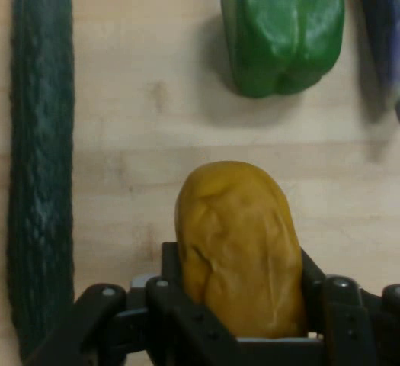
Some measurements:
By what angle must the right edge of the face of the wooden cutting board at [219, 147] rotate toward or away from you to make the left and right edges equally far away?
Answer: turn it toward me by 6 degrees
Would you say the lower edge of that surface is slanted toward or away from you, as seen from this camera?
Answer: toward
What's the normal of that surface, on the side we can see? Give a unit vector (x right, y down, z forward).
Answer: x=0.05, y=-0.28, z=-0.96
